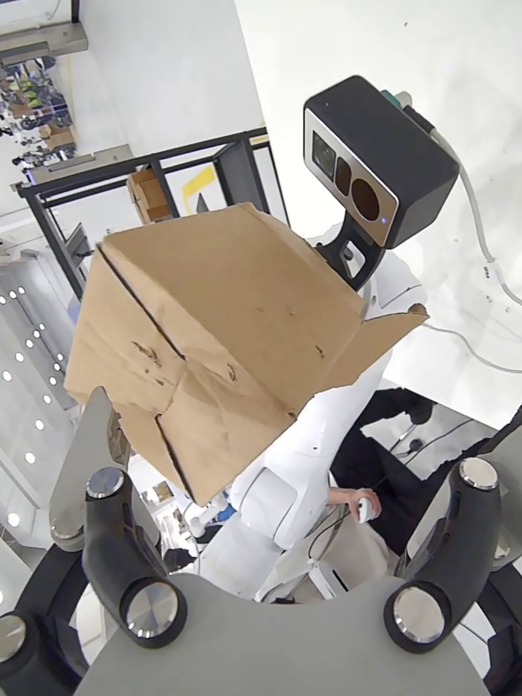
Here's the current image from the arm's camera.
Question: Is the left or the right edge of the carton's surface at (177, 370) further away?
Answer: Left.

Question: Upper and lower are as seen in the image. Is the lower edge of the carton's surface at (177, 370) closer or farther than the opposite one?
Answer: Farther.

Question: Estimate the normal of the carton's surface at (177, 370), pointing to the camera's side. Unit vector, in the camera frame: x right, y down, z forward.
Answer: (-0.45, 0.42, -0.79)

